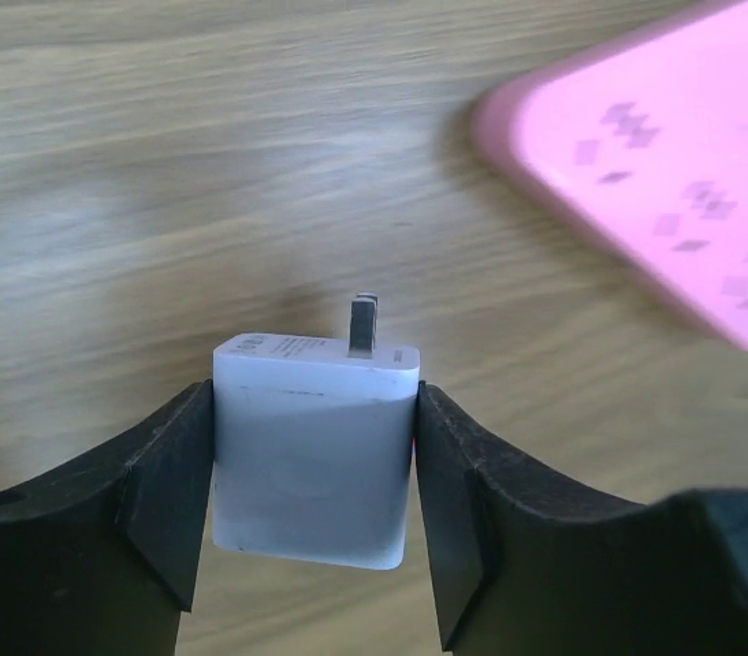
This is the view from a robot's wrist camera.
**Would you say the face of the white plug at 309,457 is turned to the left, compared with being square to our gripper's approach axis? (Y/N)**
Y

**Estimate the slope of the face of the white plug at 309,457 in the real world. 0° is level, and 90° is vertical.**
23 degrees

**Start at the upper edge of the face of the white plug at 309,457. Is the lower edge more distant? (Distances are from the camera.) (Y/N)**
Y

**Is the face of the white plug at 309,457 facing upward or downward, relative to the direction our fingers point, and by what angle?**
up by 40 degrees

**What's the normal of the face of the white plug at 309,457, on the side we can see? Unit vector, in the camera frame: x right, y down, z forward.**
(-0.05, 0.18, -0.98)

